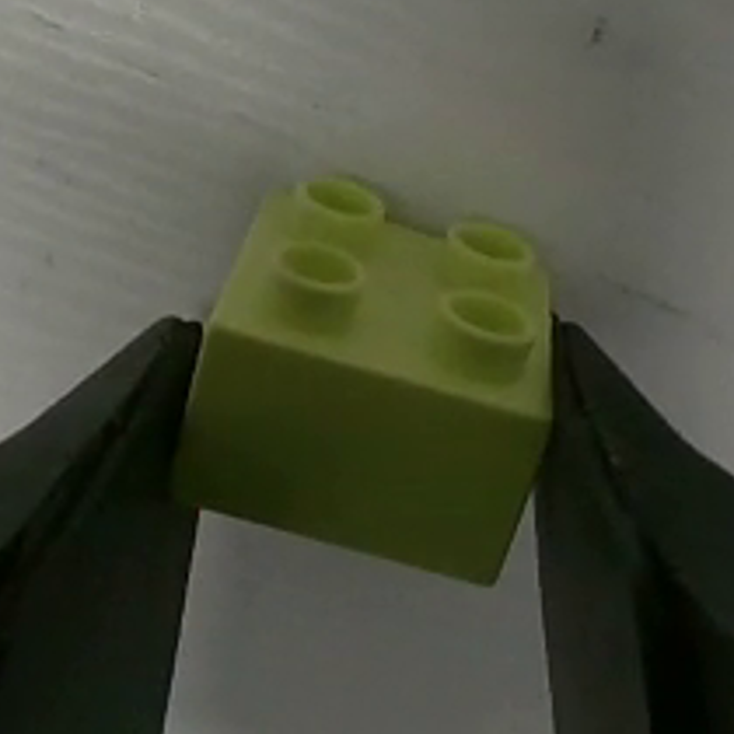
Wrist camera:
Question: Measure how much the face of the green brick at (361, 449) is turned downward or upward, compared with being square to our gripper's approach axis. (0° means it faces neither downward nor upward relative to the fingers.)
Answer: up by 28 degrees

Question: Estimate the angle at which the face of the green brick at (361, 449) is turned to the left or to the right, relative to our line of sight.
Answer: left by 6 degrees

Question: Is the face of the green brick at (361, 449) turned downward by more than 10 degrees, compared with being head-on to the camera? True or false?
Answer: true

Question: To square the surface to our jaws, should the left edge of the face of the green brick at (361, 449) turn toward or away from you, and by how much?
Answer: turn it toward me by 2 degrees

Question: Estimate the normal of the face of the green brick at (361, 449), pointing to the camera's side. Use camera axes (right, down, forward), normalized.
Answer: (-0.08, 0.49, -0.87)

